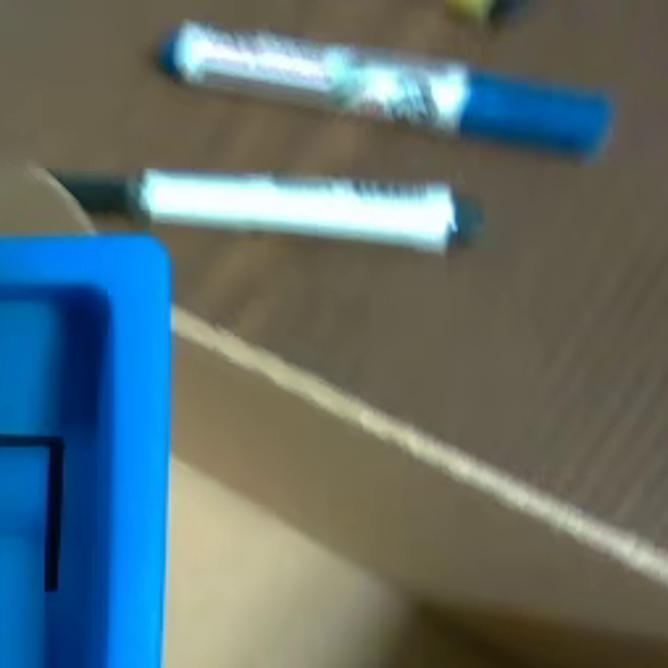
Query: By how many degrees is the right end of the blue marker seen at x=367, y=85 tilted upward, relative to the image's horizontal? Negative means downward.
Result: -10
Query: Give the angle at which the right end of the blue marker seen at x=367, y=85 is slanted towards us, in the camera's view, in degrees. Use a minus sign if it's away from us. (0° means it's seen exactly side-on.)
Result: 7
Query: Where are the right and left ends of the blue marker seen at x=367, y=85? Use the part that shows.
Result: x=610, y=129 and x=163, y=46
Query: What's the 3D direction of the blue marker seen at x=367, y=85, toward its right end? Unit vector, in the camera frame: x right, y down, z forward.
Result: x=0.93, y=0.36, z=-0.06
